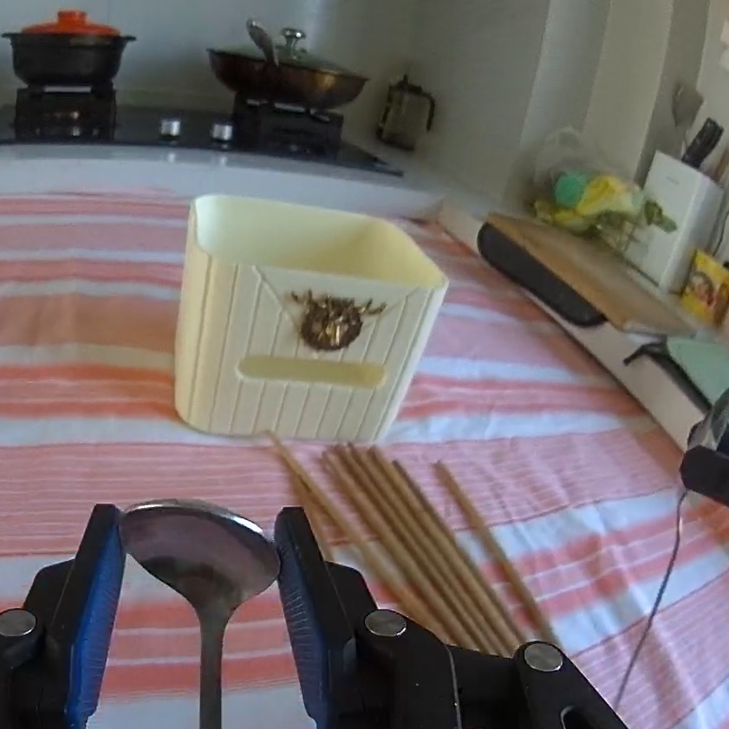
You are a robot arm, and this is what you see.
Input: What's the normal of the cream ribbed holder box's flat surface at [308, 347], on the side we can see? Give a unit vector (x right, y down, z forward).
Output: x=0.26, y=0.58, z=-0.77
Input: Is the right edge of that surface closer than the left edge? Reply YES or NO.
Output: NO
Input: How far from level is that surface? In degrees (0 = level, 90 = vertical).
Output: 90°
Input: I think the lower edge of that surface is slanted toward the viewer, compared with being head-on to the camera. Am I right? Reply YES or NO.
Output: NO
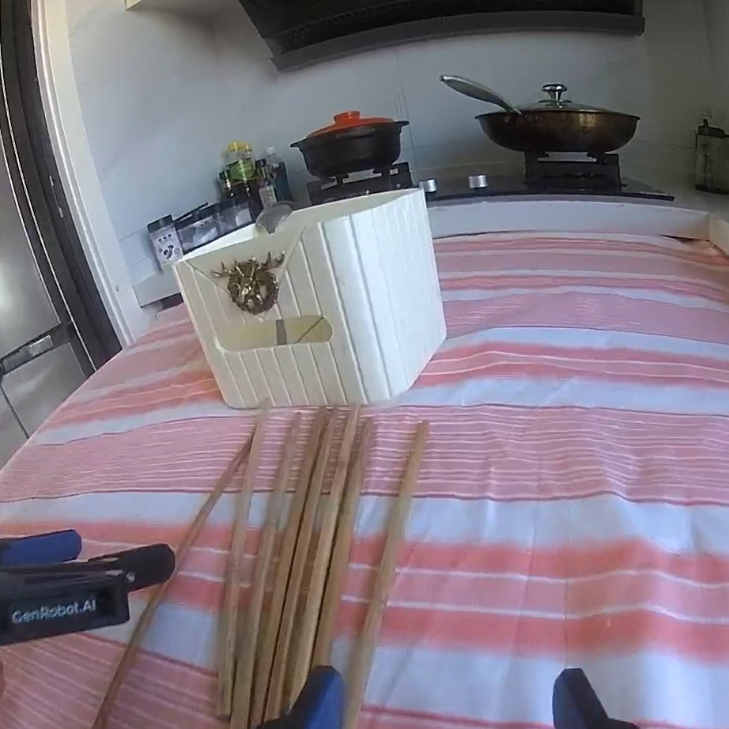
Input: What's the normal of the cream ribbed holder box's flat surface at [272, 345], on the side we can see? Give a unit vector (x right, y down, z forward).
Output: x=-0.40, y=0.47, z=-0.79
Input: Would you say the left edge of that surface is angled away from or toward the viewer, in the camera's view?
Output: Away
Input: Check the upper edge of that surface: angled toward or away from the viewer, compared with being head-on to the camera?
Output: Toward
